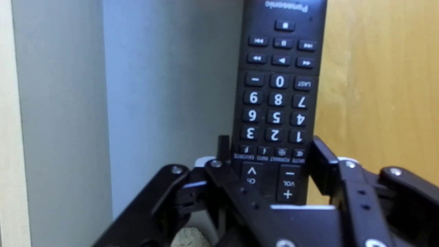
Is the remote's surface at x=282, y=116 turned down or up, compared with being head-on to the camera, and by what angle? 0°
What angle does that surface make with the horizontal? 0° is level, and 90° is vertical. 6°
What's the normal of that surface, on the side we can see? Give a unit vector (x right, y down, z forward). (0.02, 0.02, -1.00)
